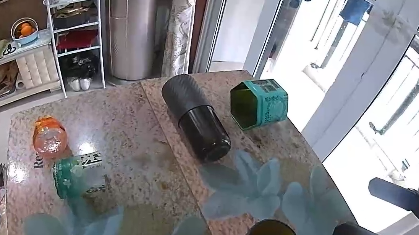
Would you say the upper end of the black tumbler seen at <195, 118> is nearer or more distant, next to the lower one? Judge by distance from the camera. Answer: more distant
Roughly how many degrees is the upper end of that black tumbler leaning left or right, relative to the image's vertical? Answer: 29° left
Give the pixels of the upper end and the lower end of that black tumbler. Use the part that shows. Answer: <172, 77> and <218, 159>
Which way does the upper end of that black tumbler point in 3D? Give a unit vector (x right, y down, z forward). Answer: [-0.44, -0.78, 0.45]
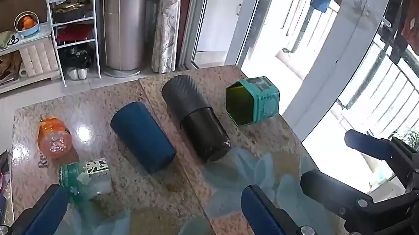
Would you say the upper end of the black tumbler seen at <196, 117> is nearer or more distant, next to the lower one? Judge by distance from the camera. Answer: more distant
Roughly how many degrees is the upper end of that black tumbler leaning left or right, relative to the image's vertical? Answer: 29° left
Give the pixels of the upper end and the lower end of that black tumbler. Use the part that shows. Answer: <173, 77> and <218, 159>
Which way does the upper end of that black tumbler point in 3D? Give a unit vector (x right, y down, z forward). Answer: [-0.46, -0.81, 0.37]
